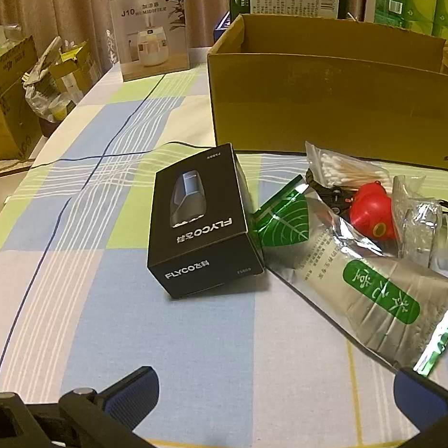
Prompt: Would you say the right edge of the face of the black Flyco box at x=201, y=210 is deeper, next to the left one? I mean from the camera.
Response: no

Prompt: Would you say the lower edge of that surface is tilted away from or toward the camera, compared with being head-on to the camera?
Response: toward the camera

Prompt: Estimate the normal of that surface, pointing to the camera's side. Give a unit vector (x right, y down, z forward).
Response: (-0.36, -0.66, -0.66)

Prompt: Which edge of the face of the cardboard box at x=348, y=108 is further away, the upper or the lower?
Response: the lower edge

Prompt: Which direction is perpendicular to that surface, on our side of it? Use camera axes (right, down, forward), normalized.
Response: (-0.14, 0.71, -0.69)

